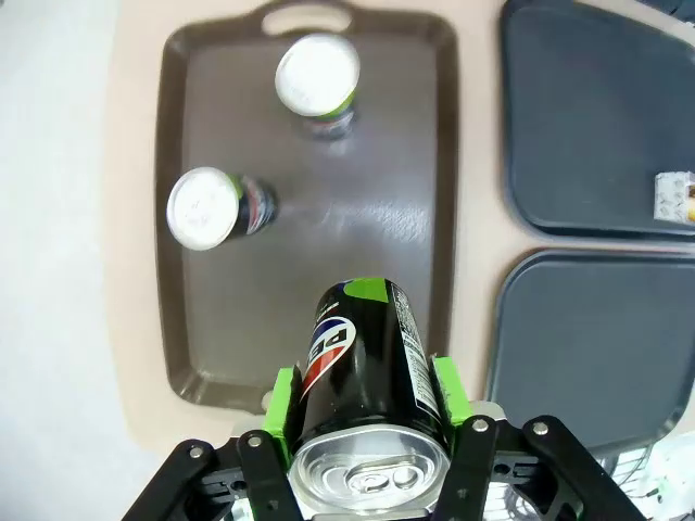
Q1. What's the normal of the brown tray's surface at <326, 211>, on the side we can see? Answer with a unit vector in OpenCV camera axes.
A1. x=-0.03, y=0.16, z=-0.99

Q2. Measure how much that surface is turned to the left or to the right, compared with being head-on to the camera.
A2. 5 degrees left

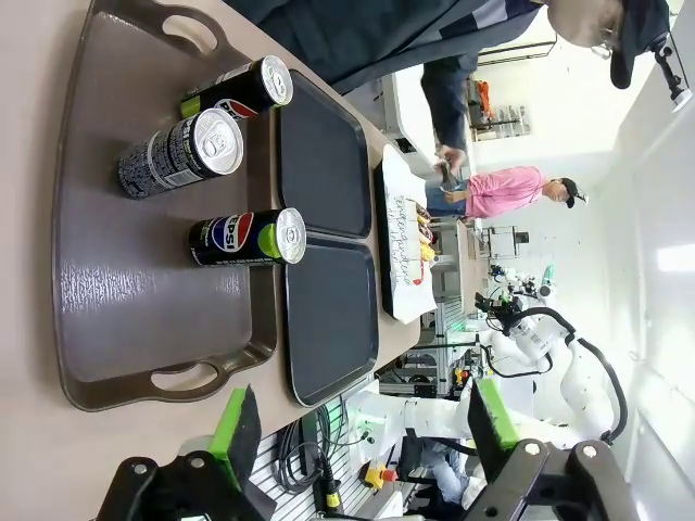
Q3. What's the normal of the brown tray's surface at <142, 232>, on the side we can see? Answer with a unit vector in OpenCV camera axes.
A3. x=0.90, y=-0.08, z=-0.43

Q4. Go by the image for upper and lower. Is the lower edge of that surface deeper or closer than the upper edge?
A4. closer

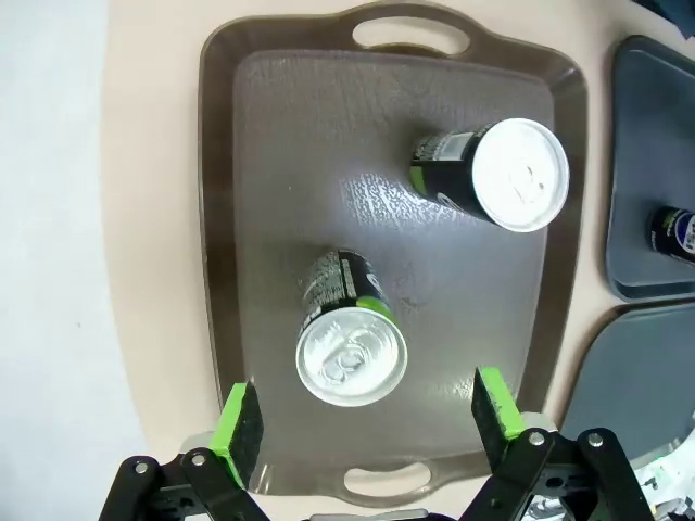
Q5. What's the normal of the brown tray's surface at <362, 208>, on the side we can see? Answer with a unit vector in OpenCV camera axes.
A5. x=0.10, y=0.26, z=-0.96

